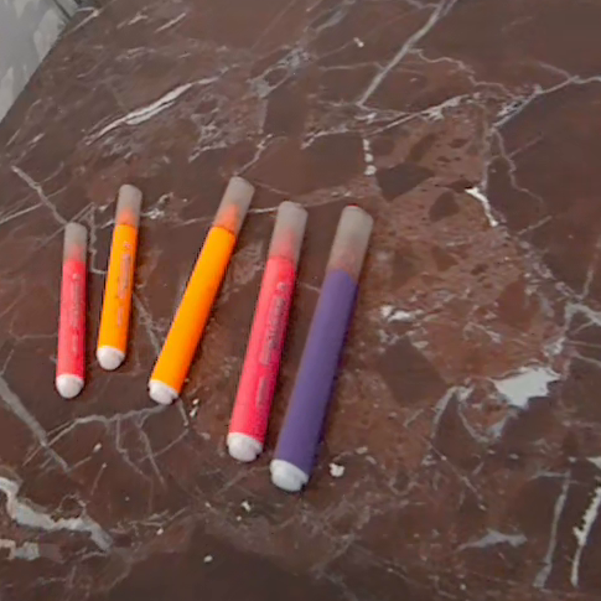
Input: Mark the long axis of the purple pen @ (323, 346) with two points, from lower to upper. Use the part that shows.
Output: (285, 489) and (360, 207)
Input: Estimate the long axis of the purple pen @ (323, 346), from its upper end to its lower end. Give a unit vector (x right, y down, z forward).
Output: [-0.26, 0.81, -0.52]
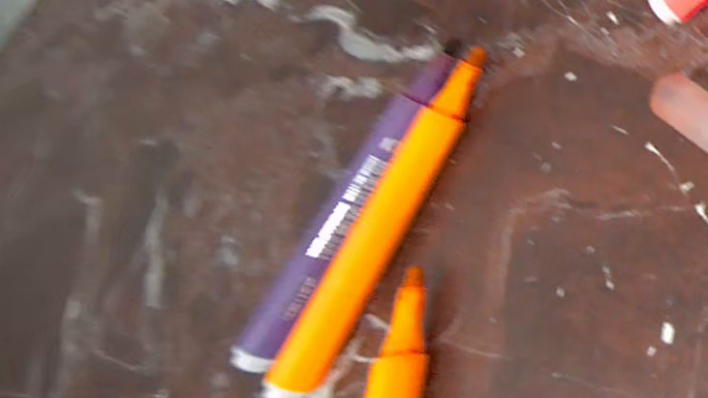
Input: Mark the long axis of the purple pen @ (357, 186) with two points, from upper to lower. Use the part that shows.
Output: (451, 40) and (238, 369)
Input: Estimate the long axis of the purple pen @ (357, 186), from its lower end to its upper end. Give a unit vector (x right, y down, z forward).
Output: [0.45, -0.86, -0.24]
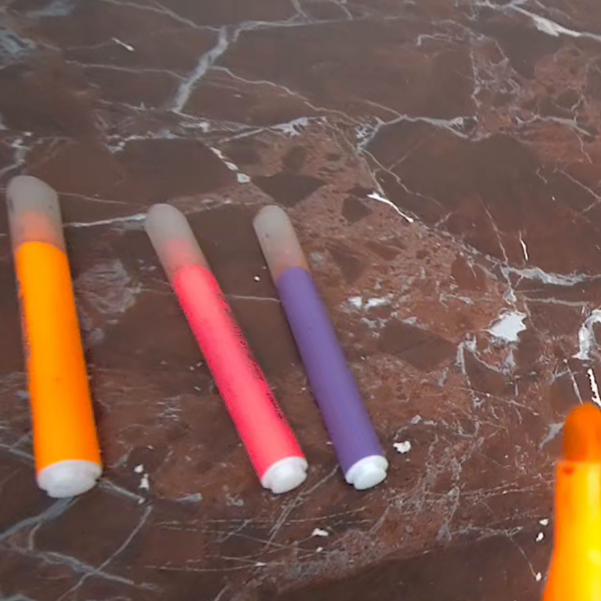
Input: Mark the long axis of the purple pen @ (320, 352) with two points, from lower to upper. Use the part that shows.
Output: (370, 487) and (267, 206)
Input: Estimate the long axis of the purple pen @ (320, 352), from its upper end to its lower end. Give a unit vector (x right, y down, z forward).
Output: [0.24, 0.73, -0.64]
